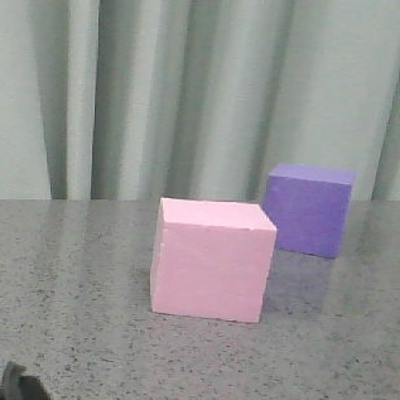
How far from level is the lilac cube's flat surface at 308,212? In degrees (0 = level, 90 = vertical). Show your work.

Normal (right, down, forward): x=-0.25, y=0.19, z=-0.95
Up: x=0.12, y=-0.97, z=-0.23
Result: 90 degrees

